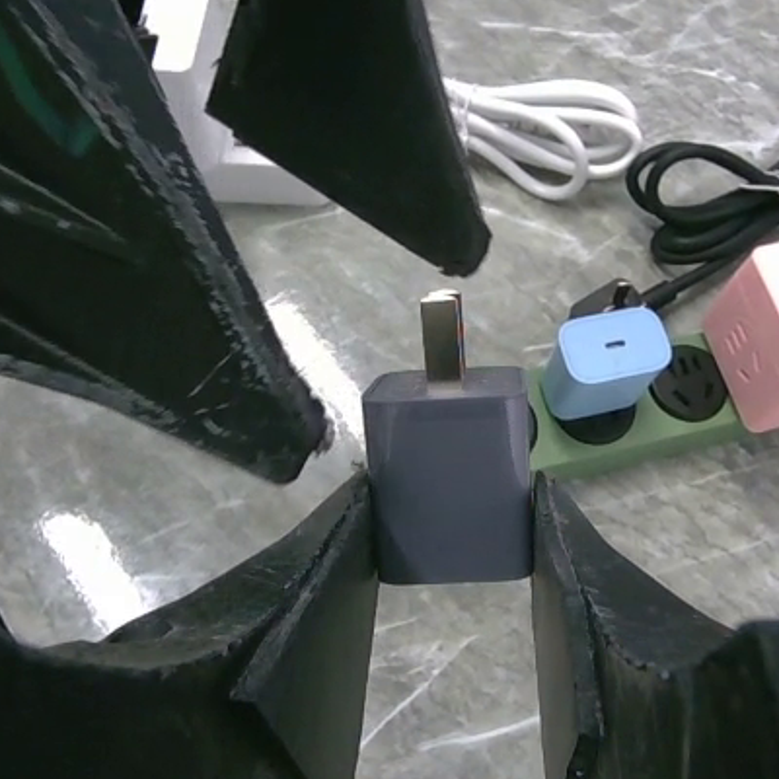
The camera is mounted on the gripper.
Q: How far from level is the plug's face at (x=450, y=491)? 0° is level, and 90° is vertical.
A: 37 degrees.
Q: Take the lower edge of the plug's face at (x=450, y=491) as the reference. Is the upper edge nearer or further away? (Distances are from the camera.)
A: Nearer.
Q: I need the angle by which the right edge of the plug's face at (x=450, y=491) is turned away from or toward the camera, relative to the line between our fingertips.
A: 0 degrees.
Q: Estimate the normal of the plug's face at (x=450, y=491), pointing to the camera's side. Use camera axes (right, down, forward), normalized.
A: x=-0.14, y=0.23, z=-0.96
